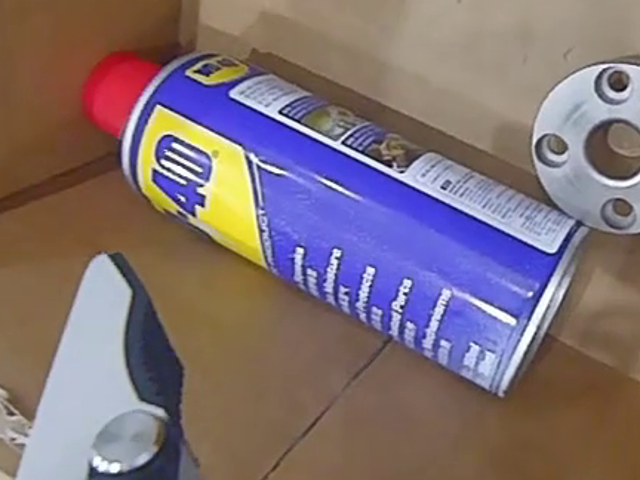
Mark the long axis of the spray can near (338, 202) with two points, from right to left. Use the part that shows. (550, 321) and (96, 65)
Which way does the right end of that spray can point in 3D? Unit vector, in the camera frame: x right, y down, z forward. x=0.79, y=0.48, z=-0.38
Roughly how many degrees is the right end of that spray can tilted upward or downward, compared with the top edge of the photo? down by 29 deg
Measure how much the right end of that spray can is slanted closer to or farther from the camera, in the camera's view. closer by 25 deg
